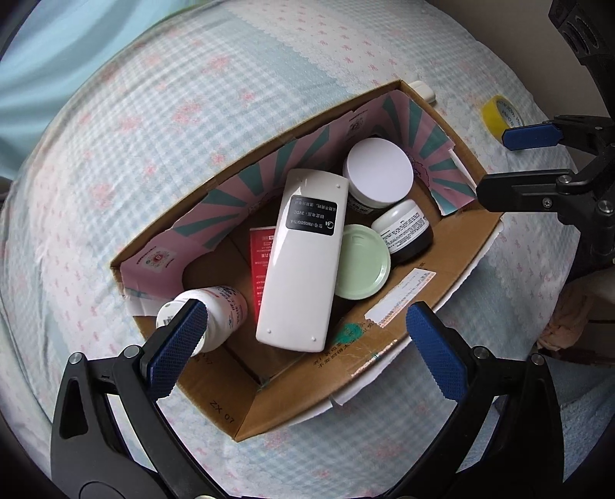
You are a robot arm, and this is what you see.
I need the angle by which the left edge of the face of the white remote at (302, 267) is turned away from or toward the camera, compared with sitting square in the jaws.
2 degrees toward
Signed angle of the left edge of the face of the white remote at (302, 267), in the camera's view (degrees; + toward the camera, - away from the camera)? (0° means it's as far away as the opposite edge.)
2
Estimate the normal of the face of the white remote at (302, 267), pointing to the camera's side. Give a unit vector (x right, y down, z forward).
(0.05, -0.16, -0.99)
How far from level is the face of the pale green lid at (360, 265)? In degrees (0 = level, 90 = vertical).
2 degrees
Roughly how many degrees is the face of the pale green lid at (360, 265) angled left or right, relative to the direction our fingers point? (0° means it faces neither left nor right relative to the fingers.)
3 degrees right
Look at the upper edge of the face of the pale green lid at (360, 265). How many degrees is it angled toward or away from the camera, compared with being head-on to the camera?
4 degrees away
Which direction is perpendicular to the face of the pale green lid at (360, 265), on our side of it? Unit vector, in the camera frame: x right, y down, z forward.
(0.07, -0.13, -0.99)
